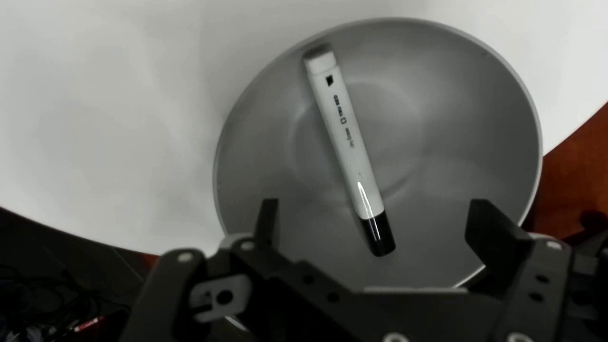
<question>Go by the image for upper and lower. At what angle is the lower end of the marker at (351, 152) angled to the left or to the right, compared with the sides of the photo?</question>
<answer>right by 19 deg</answer>
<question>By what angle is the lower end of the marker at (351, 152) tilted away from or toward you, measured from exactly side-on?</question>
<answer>away by 34 deg</answer>
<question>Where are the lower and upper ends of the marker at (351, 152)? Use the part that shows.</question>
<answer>(386, 254) and (315, 49)</answer>
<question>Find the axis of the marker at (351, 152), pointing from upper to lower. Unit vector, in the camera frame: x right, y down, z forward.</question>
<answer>x=0.35, y=0.79, z=0.51</answer>
